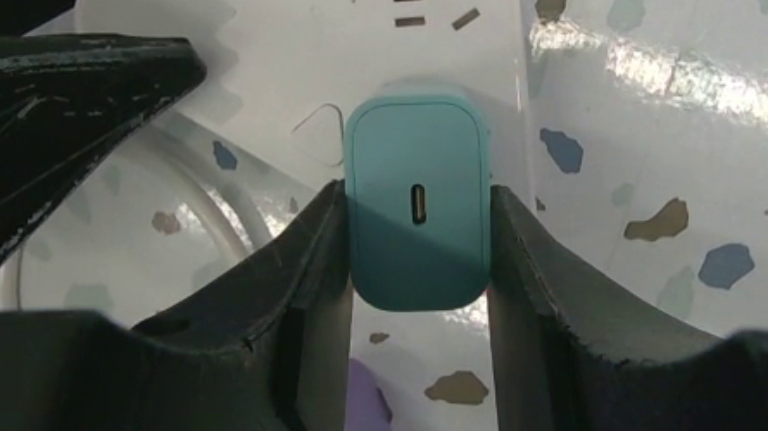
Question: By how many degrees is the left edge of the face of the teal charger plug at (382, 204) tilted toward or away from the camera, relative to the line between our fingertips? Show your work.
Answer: Normal (right, down, forward): (-0.09, 0.27, -0.96)
Line between the fingertips: (1.00, 0.01, -0.07)
Result: 2 degrees away from the camera.

